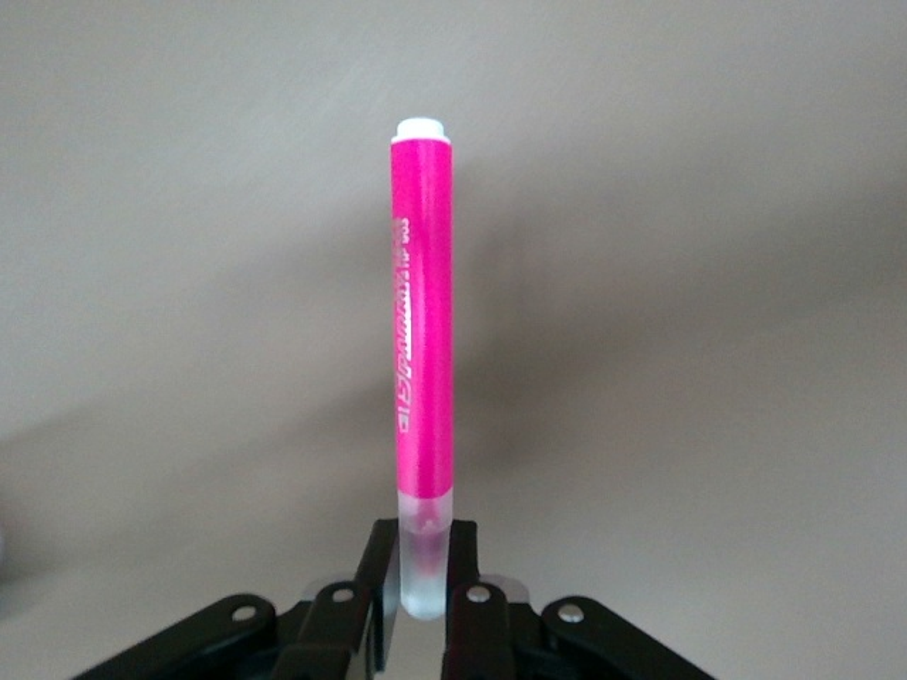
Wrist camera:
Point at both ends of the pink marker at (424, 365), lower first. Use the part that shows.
(425, 618) and (423, 118)
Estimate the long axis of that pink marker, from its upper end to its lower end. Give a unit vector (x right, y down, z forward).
(-0.01, 0.99, 0.17)
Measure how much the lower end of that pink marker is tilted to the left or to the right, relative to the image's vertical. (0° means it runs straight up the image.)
0 deg
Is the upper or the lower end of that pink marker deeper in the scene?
lower
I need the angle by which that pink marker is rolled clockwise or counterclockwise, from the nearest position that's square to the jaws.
CW by 2 deg
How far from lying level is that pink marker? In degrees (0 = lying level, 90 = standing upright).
9 deg
